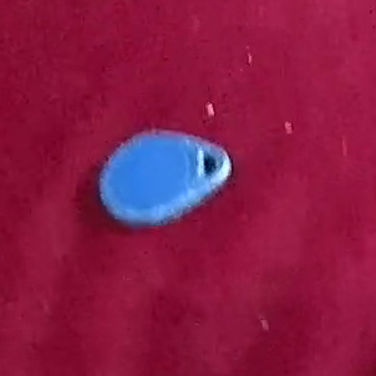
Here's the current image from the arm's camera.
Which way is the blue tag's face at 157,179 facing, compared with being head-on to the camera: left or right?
left
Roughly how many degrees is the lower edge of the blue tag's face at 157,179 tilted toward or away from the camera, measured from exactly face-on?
toward by 36 deg
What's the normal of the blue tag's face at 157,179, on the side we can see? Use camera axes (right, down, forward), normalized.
x=-0.23, y=-0.55, z=-0.80
